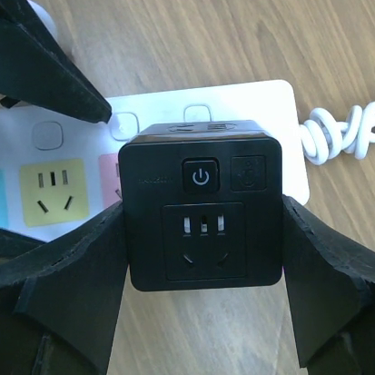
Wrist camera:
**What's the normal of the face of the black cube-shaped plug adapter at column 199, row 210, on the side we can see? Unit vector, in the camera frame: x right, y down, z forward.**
(-0.05, 0.31, -0.95)

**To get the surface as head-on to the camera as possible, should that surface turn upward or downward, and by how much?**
turn it up by 22 degrees

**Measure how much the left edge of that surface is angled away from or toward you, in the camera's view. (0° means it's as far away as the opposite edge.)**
away by 1 degree

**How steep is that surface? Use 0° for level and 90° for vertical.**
19 degrees

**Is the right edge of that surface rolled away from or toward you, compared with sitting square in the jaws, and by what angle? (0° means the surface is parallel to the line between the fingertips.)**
away by 2 degrees

